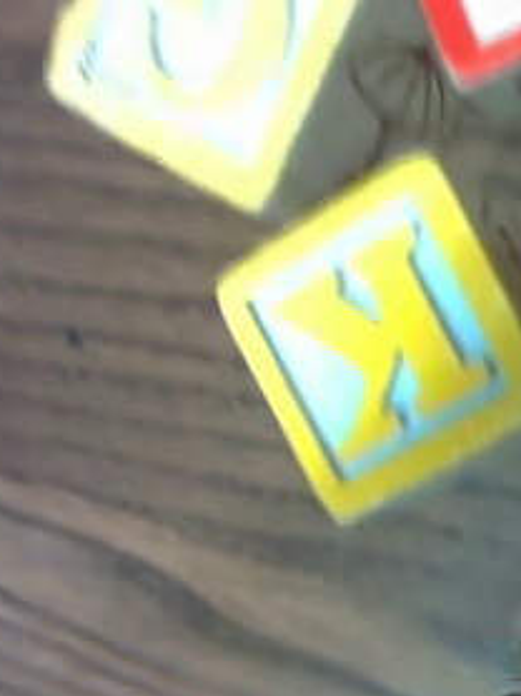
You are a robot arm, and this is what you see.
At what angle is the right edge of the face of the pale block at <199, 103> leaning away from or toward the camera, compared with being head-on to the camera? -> 39° toward
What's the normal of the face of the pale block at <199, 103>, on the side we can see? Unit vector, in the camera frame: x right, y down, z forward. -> [-0.58, 0.06, -0.81]
